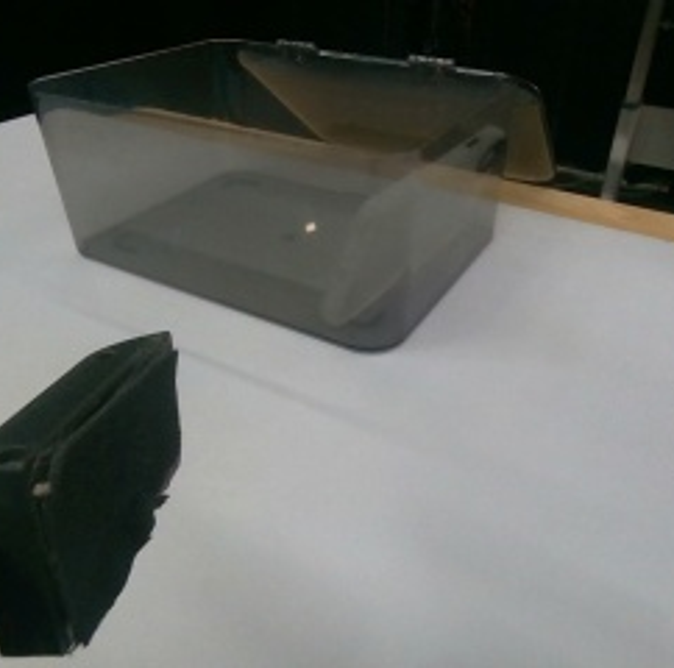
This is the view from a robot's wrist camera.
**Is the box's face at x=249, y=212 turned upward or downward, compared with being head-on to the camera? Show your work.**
Normal (right, down, forward): x=-0.50, y=0.52, z=-0.70
Result: down

